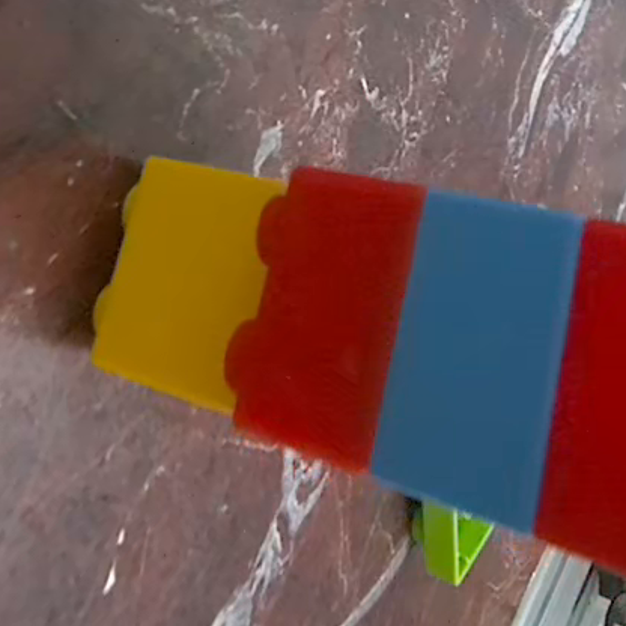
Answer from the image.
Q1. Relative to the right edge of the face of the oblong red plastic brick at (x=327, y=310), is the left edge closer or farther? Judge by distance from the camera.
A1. Farther

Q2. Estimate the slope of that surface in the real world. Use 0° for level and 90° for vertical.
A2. 85 deg

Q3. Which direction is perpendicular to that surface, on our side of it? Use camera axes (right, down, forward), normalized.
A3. [-0.53, -0.19, -0.82]

